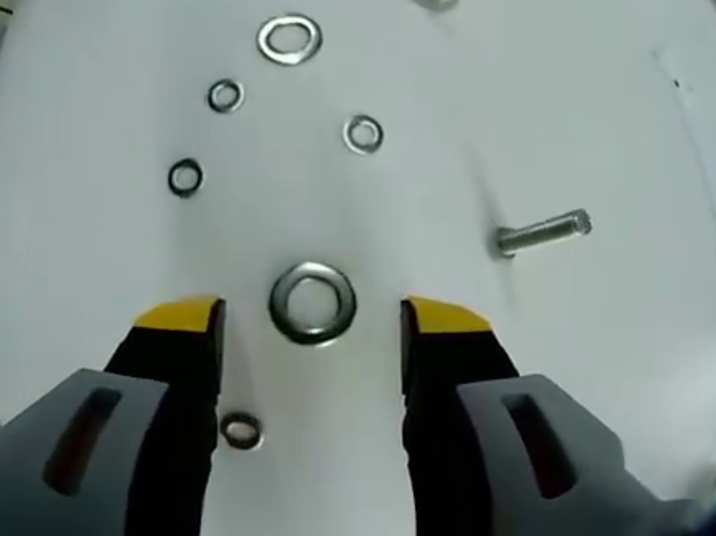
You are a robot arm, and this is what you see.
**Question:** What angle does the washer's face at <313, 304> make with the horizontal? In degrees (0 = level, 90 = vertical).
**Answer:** 0°

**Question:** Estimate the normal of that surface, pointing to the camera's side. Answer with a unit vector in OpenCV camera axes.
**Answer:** x=0.13, y=-0.03, z=-0.99

